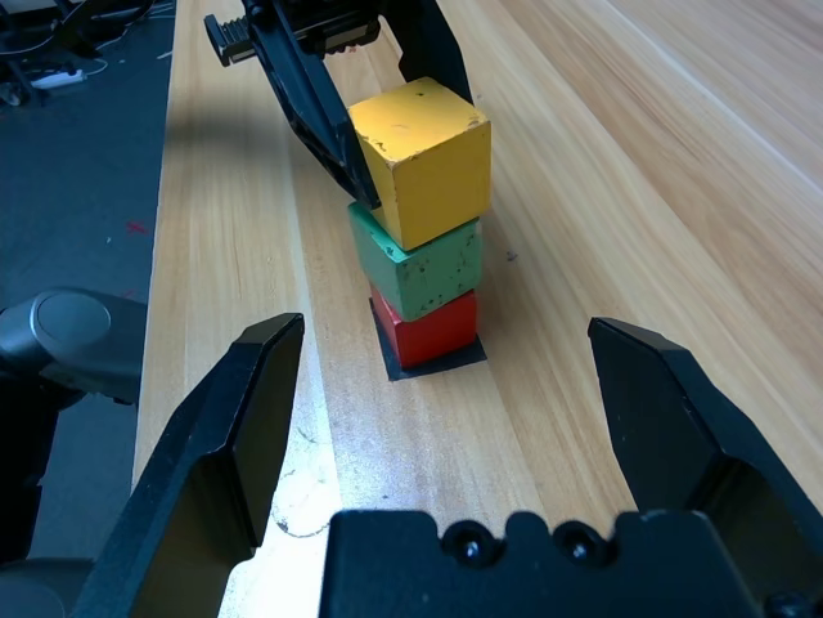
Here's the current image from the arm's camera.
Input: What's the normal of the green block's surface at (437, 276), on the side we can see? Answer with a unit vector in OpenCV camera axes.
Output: (0.49, 0.62, -0.62)
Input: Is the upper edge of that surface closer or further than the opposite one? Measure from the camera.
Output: Closer.
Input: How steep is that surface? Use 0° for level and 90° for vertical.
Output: 86 deg.
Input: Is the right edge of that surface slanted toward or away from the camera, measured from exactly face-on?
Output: Away from the camera.
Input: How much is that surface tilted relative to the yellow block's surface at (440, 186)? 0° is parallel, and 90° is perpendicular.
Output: 4 deg.
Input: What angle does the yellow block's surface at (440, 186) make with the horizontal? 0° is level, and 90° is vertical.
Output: 82 deg.
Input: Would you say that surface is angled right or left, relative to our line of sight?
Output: Right.
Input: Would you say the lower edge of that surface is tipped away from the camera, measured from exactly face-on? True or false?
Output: True.
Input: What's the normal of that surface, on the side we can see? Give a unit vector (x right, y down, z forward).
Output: (0.46, 0.58, -0.67)
